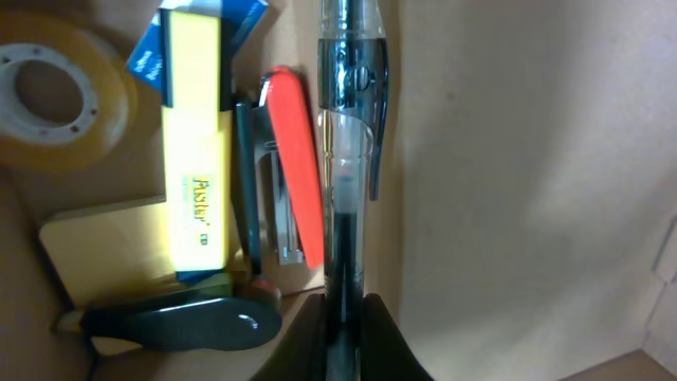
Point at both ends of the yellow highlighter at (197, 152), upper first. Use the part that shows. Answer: (192, 13) and (202, 281)
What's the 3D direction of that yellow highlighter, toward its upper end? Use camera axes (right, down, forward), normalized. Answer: (0.15, -0.88, -0.46)
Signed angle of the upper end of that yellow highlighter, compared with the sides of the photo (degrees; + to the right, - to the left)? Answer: -2
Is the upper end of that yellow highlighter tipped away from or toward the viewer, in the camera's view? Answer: Toward.
